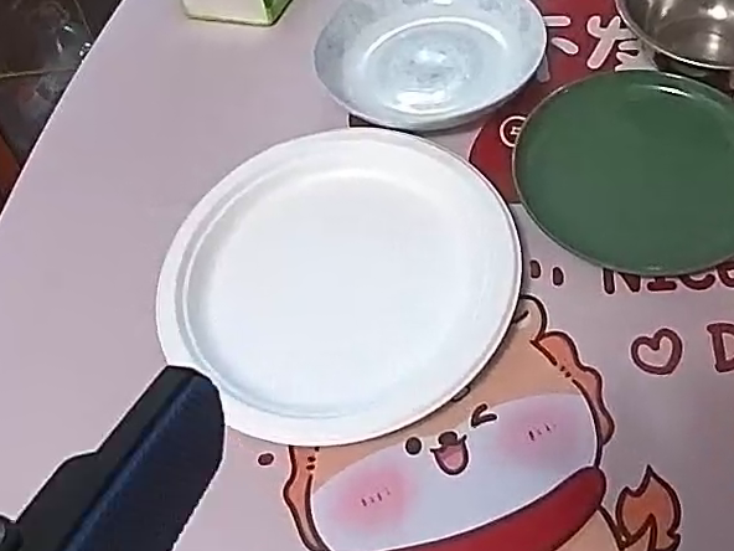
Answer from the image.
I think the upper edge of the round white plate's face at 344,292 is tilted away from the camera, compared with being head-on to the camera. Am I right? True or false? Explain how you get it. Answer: Normal (right, down, forward): (-0.20, -0.55, -0.81)
Result: true
